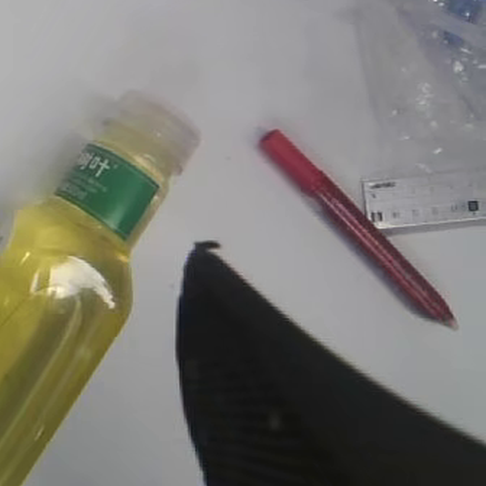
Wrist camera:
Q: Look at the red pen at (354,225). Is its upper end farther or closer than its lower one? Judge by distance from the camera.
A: Closer
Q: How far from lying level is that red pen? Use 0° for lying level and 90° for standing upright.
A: 0°
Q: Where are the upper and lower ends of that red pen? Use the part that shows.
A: (266,134) and (454,328)
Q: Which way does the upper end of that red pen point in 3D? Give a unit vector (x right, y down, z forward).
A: (-0.64, -0.68, -0.36)
